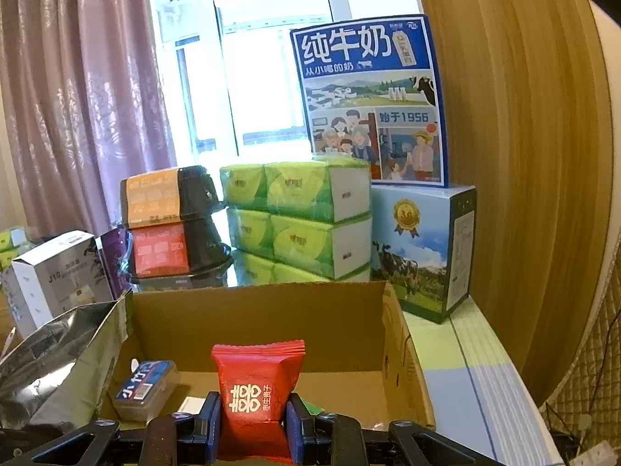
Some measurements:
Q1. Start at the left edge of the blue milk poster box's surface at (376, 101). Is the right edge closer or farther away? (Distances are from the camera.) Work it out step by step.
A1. Normal (right, down, forward): x=-0.38, y=0.31, z=-0.87
Result: Closer.

